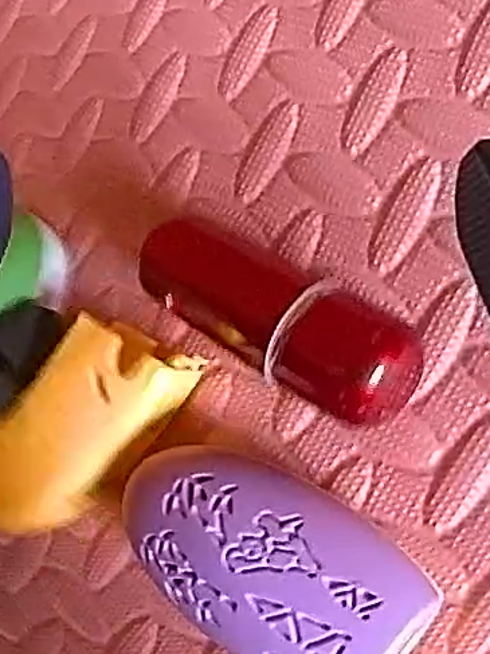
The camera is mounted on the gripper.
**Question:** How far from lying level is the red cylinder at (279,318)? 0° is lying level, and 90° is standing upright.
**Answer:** 4 degrees

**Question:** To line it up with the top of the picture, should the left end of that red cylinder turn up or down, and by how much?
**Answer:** Turn it down by 34 degrees

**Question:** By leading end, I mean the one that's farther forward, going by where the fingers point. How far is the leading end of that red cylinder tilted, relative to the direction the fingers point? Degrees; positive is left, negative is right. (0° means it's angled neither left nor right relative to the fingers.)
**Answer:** 41

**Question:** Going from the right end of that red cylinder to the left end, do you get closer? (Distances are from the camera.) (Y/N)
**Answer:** N

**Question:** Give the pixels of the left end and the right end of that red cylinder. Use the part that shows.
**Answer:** (153,228) and (408,401)

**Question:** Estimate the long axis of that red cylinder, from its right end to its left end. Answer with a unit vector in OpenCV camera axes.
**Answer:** x=-0.67, y=-0.50, z=0.55

